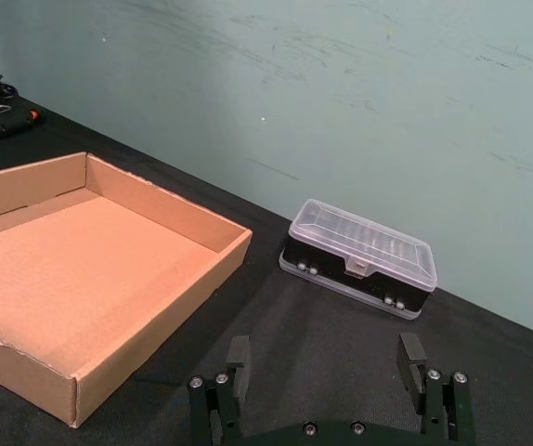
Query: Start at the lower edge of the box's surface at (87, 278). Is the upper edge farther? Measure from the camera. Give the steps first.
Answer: Normal (right, down, forward): x=0.27, y=-0.84, z=-0.47
Result: Yes.
